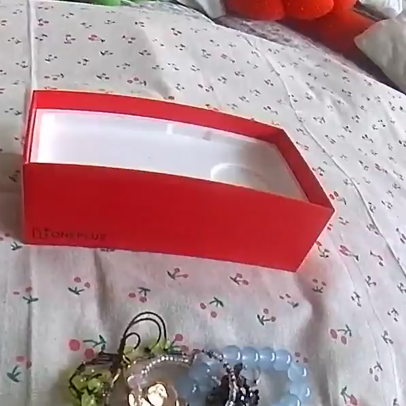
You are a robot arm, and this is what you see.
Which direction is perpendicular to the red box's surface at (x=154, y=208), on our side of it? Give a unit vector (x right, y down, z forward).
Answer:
[0.20, 0.62, -0.76]
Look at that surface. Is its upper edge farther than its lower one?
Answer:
Nope.
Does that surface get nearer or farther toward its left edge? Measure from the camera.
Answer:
Nearer.
